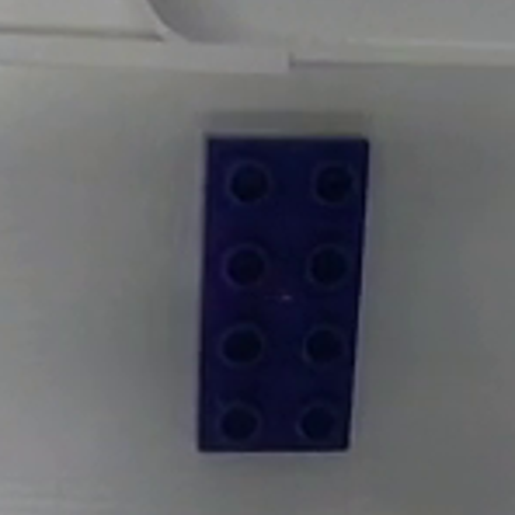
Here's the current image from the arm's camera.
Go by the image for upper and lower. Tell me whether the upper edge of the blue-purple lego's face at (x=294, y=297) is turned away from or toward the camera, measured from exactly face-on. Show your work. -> Normal (right, down, forward): (0.17, 0.19, -0.97)
Result: Toward
